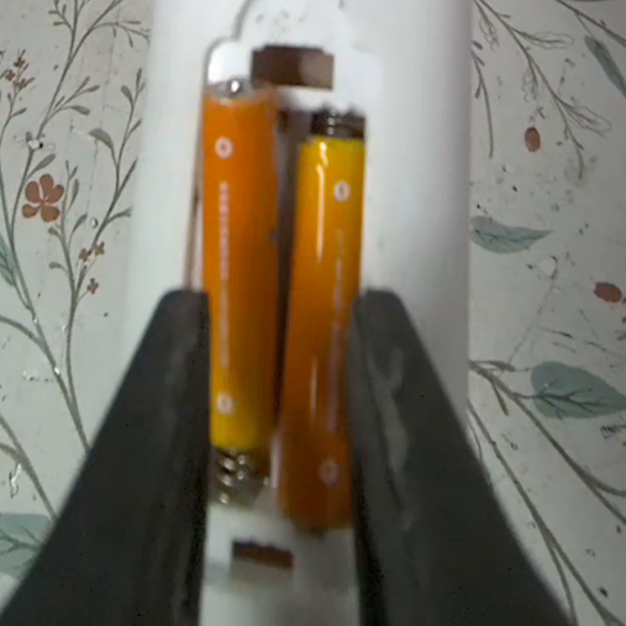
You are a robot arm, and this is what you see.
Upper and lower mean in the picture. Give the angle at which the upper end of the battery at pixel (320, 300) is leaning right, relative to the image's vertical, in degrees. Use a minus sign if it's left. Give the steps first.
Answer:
Ends: upper (331, 110); lower (306, 527)
Result: 3
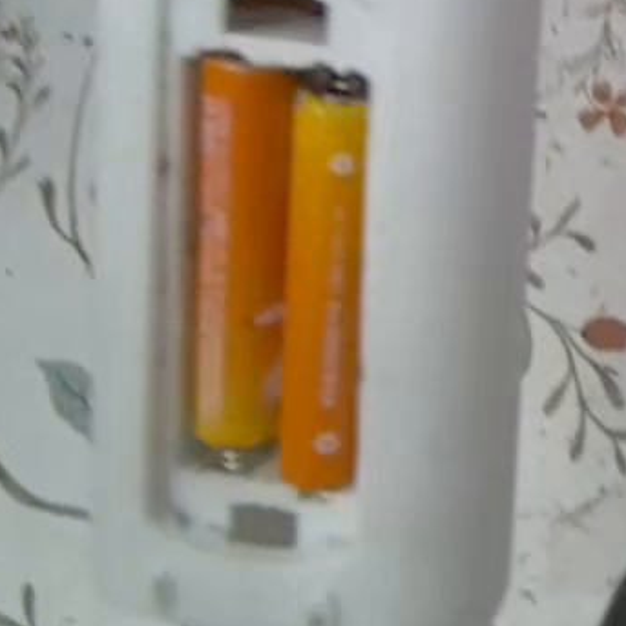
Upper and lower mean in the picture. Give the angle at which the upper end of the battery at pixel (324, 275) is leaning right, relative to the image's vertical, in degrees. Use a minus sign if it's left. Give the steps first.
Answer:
Ends: upper (333, 72); lower (314, 492)
Result: 3
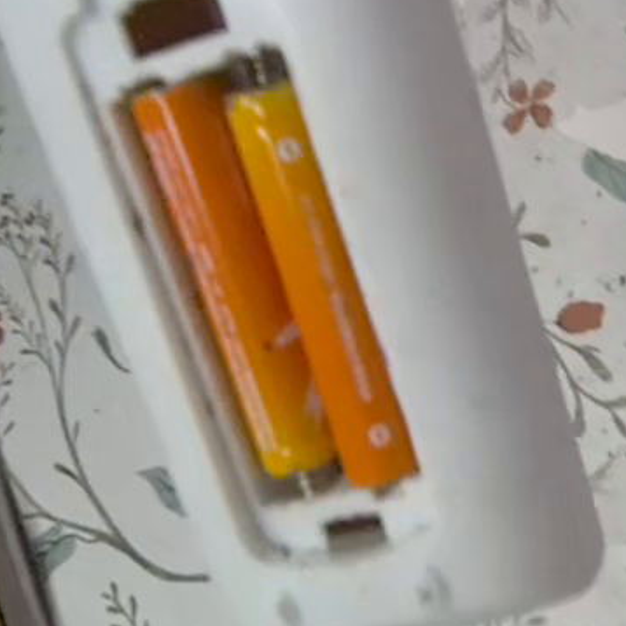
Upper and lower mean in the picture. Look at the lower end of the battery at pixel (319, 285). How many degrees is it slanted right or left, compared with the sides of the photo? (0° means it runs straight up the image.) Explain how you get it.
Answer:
Ends: lower (388, 487); upper (247, 73)
Result: right by 19°
